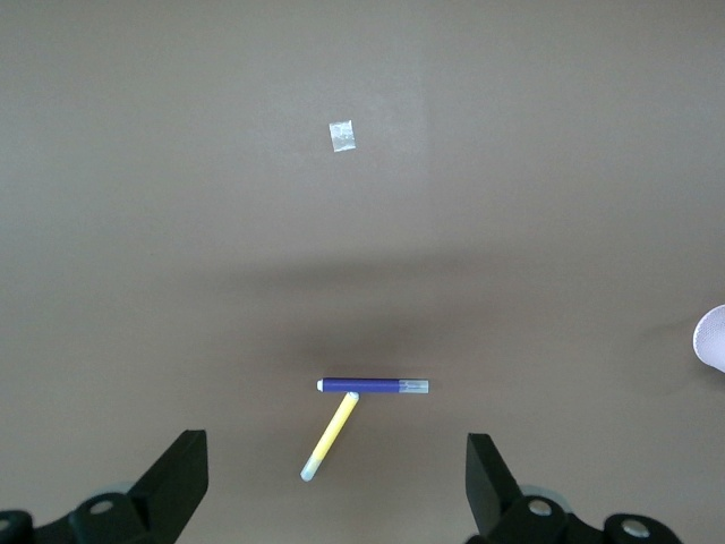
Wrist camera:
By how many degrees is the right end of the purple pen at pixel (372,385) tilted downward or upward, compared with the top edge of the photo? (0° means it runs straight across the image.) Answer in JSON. {"direction": "down", "degrees": 1}
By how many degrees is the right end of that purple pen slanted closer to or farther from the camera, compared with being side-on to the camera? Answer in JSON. {"direction": "farther", "degrees": 4}
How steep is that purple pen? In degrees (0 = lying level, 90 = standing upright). 1°
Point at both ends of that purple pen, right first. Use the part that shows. (427,386) and (317,384)
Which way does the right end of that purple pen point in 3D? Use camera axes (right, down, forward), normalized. (1.00, 0.03, 0.03)
